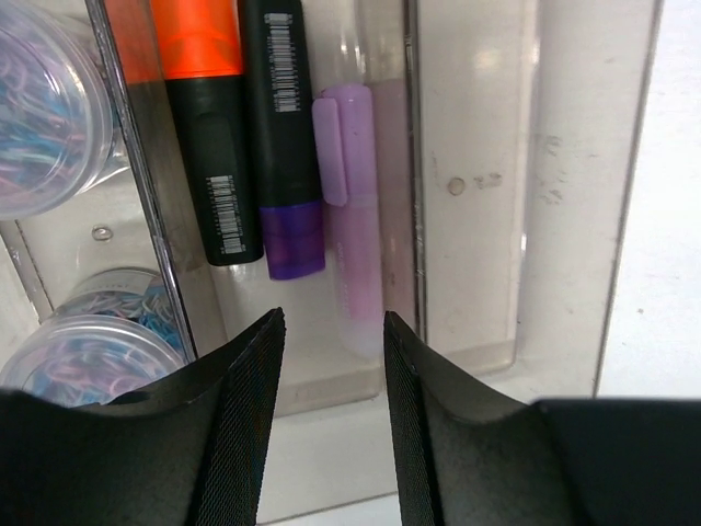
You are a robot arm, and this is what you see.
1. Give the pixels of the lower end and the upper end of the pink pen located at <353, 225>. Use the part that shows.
<363, 358> and <343, 84>
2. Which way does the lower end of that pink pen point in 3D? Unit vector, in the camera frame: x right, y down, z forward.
x=0.07, y=0.90, z=0.43
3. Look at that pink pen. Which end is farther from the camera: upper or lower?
Lower
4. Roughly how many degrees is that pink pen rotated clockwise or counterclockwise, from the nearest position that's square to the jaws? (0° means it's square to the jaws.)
Counterclockwise by 5°
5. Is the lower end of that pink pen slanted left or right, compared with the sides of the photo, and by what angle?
Right by 4°
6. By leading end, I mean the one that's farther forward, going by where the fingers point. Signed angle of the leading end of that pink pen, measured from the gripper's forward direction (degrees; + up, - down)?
66
